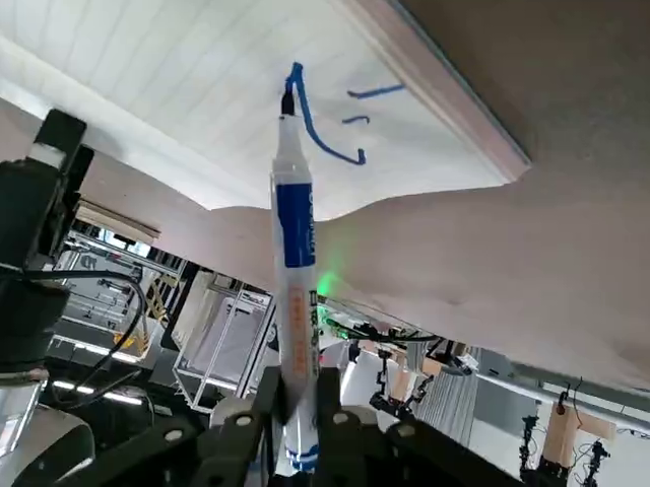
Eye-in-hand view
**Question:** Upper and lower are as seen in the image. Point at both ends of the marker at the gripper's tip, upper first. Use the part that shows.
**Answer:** [286, 86] and [303, 471]

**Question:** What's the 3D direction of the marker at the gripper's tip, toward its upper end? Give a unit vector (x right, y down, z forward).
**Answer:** x=-0.03, y=-0.98, z=-0.17

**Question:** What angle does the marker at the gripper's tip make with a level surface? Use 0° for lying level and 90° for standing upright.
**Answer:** 58°

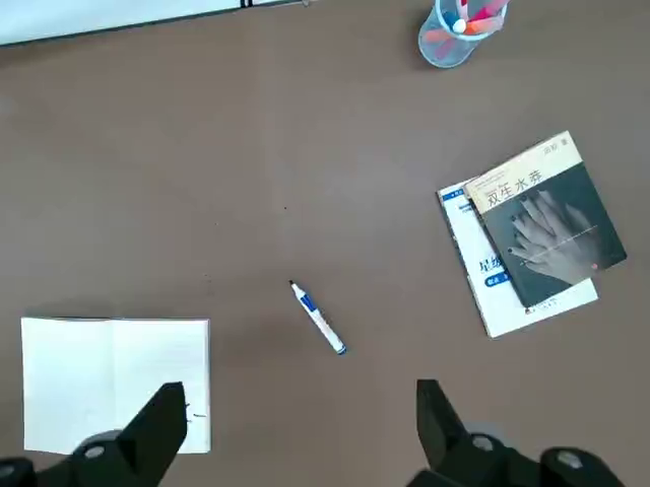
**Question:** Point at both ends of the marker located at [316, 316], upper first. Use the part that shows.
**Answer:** [290, 280] and [343, 353]

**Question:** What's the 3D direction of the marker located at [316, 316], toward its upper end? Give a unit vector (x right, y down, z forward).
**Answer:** x=-0.58, y=-0.81, z=-0.02

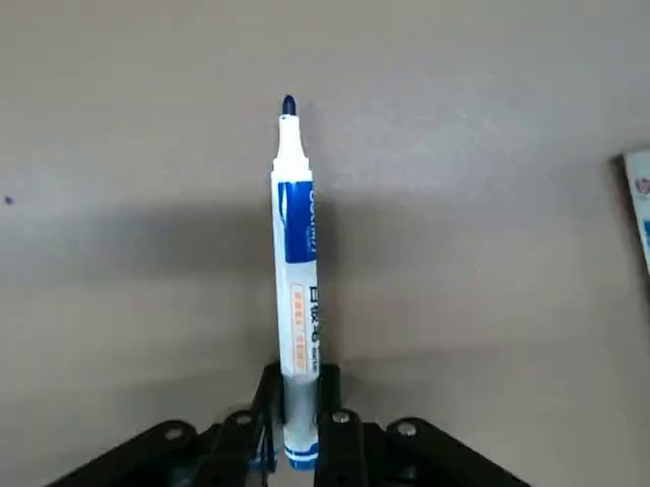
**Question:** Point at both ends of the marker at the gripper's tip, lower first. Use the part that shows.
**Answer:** [303, 469] and [289, 95]

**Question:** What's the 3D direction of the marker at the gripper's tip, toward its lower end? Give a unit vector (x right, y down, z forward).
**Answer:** x=0.03, y=1.00, z=0.06

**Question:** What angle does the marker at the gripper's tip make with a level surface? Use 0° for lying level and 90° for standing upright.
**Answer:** 2°

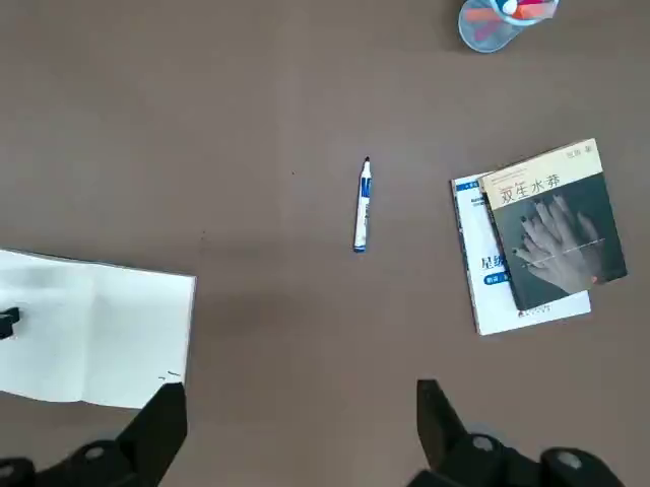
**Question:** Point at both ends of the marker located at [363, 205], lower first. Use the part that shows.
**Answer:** [359, 252] and [367, 156]

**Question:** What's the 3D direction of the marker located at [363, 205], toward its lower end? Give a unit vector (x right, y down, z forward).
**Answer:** x=-0.08, y=0.99, z=0.07

